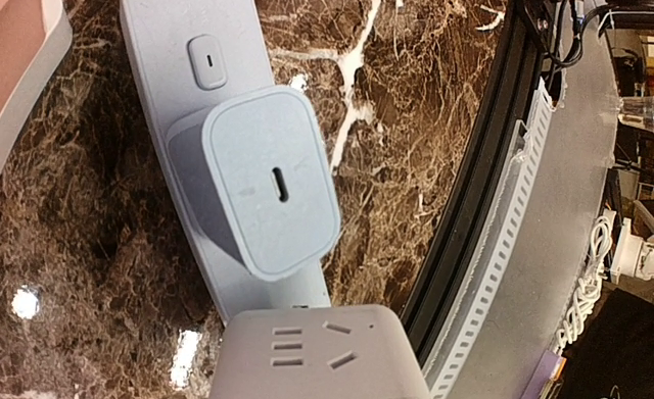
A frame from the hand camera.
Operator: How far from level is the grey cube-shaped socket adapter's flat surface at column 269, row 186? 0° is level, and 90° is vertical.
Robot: 1°
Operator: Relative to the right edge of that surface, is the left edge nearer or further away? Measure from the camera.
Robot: nearer
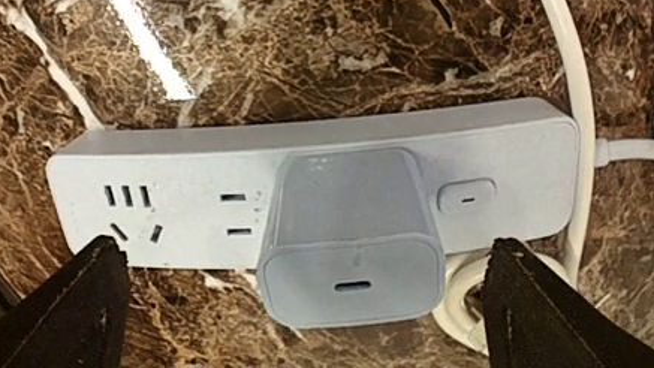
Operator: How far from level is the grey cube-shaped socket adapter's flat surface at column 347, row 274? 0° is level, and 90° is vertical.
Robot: 1°
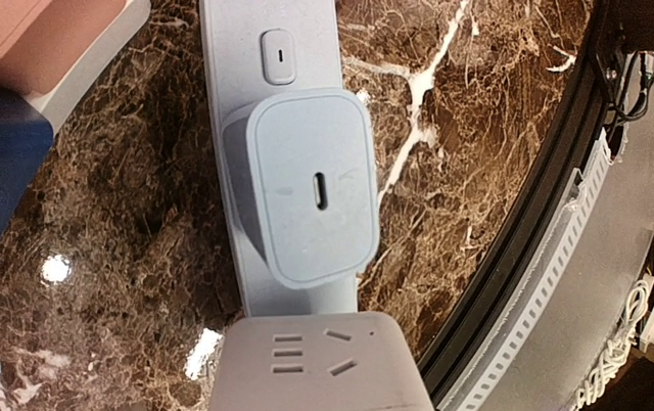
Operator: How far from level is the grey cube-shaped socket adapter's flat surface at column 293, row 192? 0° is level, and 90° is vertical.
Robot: 7°
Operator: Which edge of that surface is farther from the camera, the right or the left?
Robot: right
